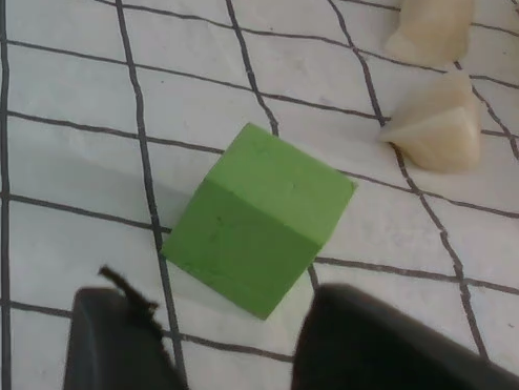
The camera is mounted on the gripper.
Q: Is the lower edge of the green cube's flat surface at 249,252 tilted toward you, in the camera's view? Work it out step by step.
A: Normal (right, down, forward): (-0.27, 0.48, -0.84)
Result: No.
